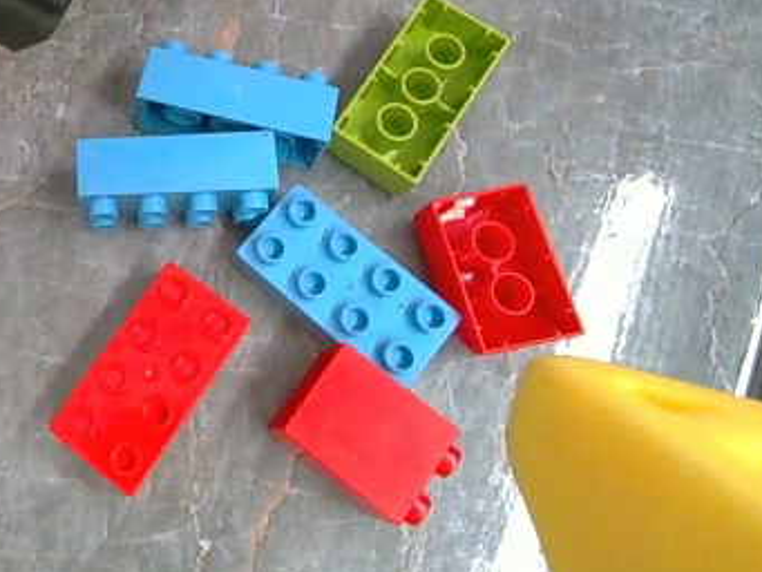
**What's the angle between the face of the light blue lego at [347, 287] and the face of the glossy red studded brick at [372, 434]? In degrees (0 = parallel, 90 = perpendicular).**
1°

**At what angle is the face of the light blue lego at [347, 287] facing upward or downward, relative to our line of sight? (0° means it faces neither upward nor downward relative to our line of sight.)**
up by 9°

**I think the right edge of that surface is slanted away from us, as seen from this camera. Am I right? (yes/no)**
yes

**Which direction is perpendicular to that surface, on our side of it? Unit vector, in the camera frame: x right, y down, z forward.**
(0.25, -0.15, -0.96)

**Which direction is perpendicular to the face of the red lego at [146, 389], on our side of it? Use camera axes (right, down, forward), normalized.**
(0.26, -0.16, -0.95)

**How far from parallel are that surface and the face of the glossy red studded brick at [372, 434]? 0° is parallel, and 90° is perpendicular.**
1°

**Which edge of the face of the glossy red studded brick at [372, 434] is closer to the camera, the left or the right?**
left

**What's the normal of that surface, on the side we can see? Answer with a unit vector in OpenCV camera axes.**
(0.26, -0.17, -0.95)

